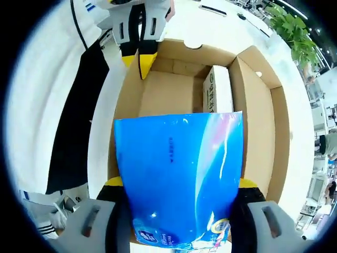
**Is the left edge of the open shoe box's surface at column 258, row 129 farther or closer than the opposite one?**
Closer

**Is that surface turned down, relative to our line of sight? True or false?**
False

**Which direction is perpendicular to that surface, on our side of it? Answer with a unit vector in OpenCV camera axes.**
x=0.37, y=-0.10, z=-0.92

